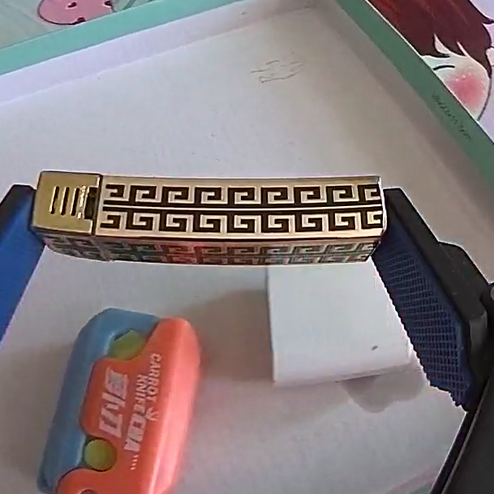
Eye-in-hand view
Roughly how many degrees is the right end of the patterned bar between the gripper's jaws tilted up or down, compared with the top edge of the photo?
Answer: 2 degrees down.
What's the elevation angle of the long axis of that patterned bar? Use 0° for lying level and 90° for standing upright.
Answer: 4 degrees.
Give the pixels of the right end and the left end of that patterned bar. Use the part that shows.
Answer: (386,221) and (32,211)
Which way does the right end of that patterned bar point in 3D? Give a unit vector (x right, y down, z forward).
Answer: (1.00, 0.02, 0.04)
